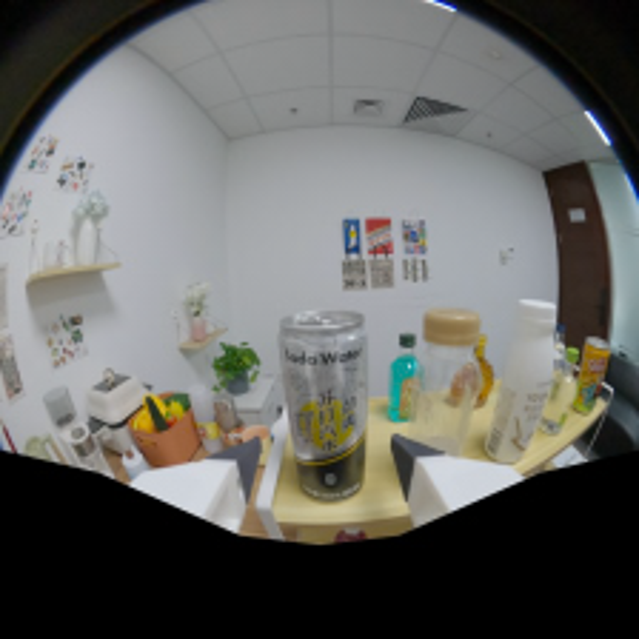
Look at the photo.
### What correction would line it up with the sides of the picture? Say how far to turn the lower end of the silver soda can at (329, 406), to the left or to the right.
Turn it left by 2°

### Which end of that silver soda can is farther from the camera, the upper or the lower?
Lower

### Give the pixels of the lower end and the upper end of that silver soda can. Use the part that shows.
(332, 500) and (324, 310)

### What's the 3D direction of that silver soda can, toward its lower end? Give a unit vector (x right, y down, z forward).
(0.05, 0.98, 0.20)

